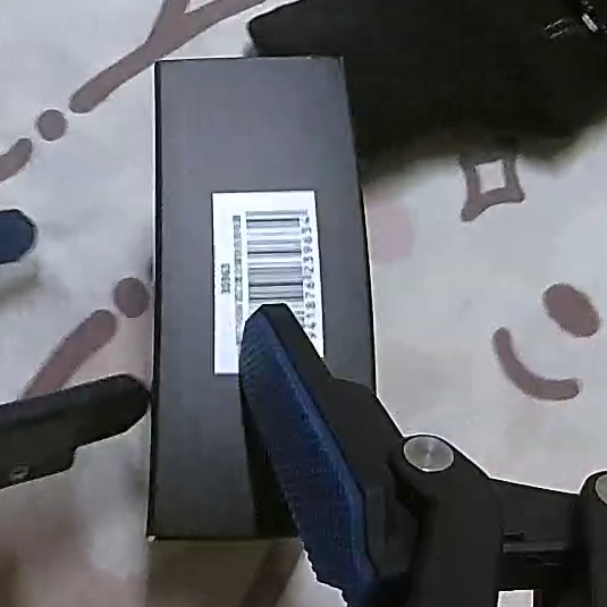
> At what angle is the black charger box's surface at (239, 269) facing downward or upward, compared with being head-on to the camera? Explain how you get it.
Normal (right, down, forward): x=0.17, y=-0.20, z=-0.96
Result: Upward by 14°
